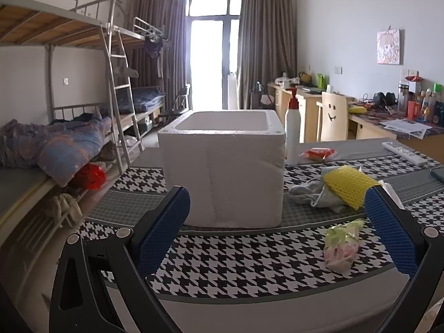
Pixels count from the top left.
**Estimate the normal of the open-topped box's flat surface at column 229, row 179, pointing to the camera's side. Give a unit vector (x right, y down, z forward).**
x=-0.12, y=0.44, z=-0.89

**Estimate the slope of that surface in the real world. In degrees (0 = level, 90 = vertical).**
90°

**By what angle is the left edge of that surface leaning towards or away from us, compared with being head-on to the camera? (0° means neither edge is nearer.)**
away by 6°

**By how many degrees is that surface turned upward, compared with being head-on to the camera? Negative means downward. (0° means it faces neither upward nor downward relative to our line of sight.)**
-30

